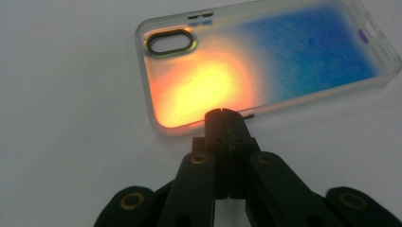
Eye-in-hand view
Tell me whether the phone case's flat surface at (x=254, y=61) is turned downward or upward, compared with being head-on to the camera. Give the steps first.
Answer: Normal (right, down, forward): (0.00, -0.32, -0.95)
Result: Up.
